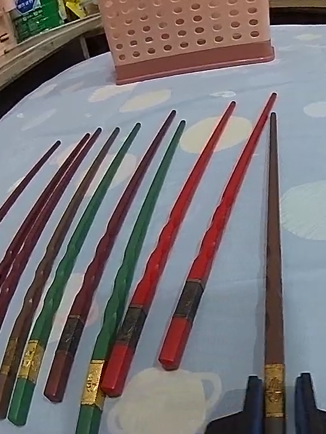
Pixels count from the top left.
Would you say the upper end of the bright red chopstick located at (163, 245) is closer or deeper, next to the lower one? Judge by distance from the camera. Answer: Deeper.
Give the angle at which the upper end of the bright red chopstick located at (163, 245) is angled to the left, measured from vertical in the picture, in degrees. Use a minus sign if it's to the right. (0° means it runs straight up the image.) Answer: -23
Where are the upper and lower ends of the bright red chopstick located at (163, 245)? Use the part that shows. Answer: (234, 101) and (108, 396)
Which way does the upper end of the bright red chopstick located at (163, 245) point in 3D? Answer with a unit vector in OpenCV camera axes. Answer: x=0.32, y=-0.66, z=0.68
